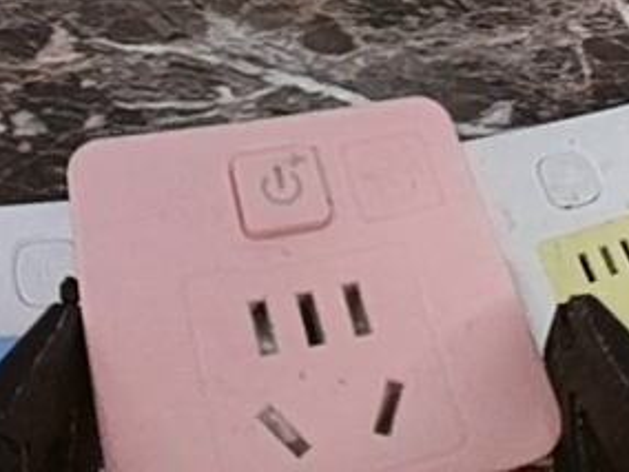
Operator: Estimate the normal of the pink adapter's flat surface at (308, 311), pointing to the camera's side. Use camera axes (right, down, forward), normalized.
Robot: x=0.11, y=-0.40, z=-0.91
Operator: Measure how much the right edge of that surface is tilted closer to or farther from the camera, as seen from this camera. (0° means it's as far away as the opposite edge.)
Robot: Farther by 6 deg
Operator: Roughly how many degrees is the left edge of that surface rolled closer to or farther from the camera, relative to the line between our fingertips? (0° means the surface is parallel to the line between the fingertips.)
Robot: Closer by 8 deg
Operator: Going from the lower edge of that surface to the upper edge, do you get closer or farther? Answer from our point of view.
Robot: Farther
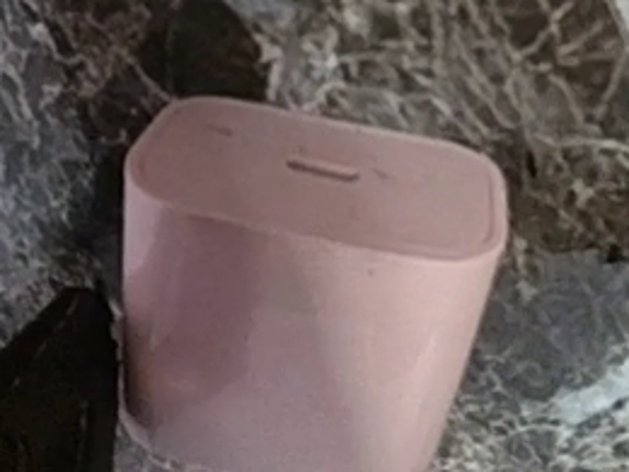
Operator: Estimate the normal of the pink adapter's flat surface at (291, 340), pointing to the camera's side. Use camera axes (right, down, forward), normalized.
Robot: x=-0.12, y=0.47, z=-0.87
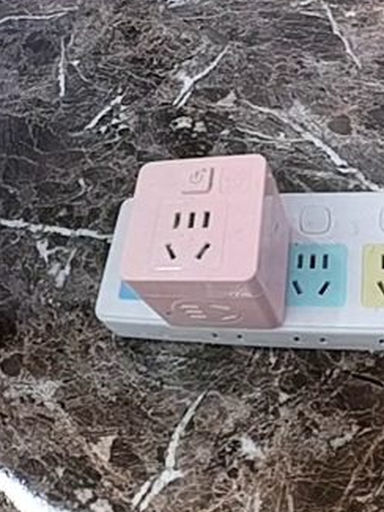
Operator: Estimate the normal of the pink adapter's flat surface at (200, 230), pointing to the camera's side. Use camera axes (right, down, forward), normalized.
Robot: x=-0.31, y=-0.42, z=-0.85
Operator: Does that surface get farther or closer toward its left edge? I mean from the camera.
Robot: Farther
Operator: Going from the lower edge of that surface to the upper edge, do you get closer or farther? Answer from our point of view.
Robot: Farther
